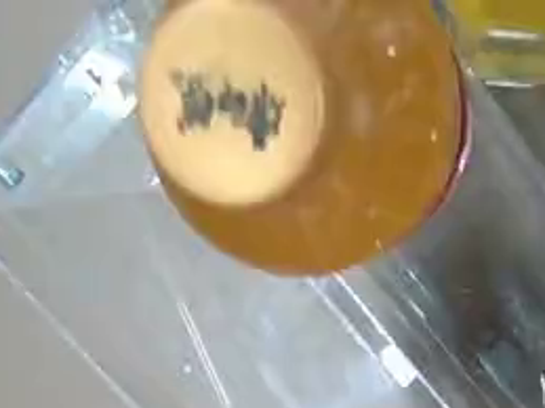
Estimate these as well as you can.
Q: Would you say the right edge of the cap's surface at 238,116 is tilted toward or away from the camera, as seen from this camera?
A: Toward
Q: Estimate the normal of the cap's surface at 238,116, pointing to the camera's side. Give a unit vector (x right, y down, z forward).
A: x=-0.18, y=0.07, z=-0.98
